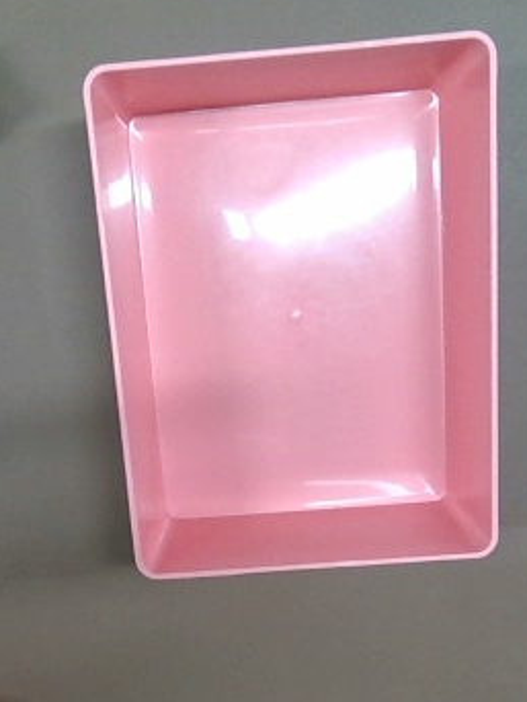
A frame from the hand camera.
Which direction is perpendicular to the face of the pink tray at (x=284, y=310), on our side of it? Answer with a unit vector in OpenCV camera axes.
[0.00, 0.11, -0.99]
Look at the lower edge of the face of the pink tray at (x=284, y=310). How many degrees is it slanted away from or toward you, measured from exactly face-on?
4° away
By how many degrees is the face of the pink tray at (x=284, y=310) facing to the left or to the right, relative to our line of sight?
1° right
